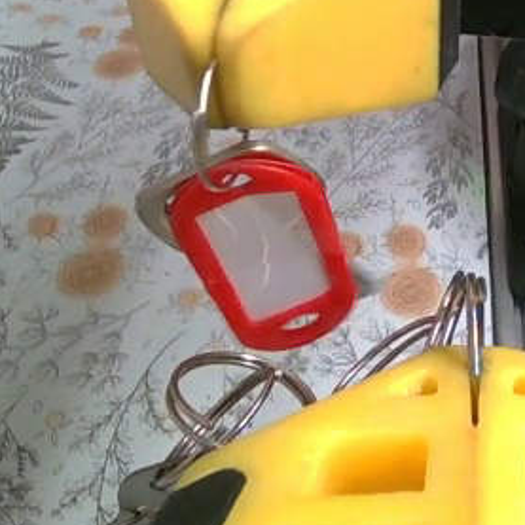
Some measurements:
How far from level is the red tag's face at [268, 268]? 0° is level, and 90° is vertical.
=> 84 deg.
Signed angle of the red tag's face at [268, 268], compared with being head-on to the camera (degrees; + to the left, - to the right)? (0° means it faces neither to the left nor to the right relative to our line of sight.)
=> -6
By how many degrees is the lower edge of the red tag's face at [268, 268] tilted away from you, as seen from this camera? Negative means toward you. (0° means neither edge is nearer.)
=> 47
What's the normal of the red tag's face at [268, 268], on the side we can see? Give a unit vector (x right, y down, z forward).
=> [0.07, 0.72, -0.69]
